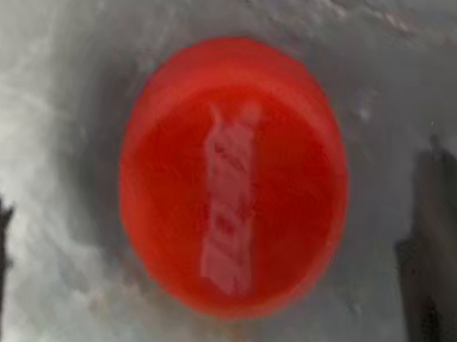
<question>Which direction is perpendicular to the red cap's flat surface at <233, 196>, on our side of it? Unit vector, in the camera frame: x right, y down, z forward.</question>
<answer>x=0.00, y=0.30, z=-0.95</answer>
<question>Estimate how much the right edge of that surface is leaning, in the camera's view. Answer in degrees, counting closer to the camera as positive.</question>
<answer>0</answer>
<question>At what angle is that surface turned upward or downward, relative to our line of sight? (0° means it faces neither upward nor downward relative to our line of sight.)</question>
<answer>19° down</answer>
